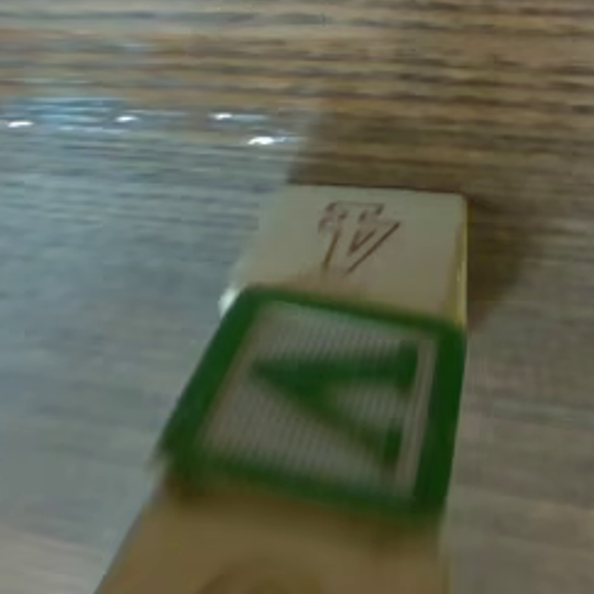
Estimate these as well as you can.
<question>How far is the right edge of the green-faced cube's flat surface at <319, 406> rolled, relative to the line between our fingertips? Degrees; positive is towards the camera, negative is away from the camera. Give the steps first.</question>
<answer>Normal (right, down, forward): x=-0.09, y=-0.77, z=-0.64
Line between the fingertips: x=1.00, y=0.01, z=-0.05
Result: 4</answer>
